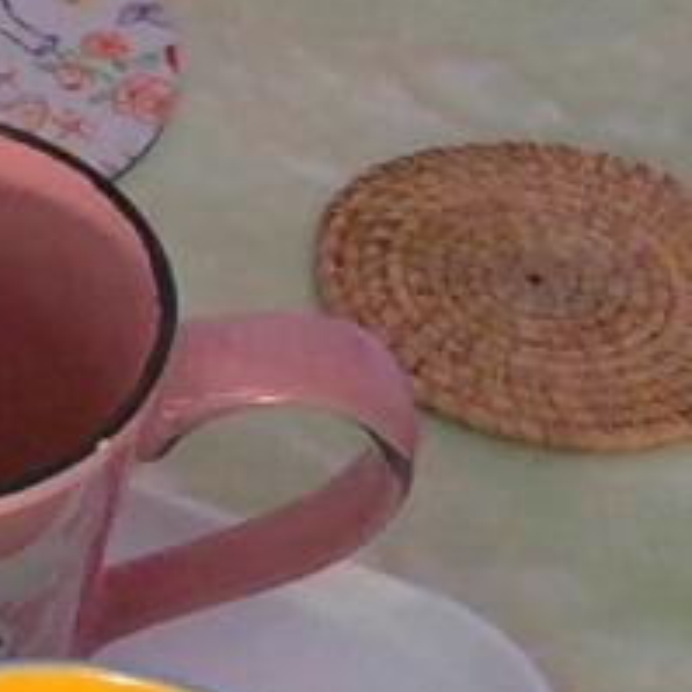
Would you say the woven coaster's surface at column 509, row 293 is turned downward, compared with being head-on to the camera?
no
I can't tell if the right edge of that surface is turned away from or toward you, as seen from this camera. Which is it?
away from me
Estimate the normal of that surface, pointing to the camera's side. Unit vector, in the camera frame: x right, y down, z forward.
[0.27, -0.67, -0.70]
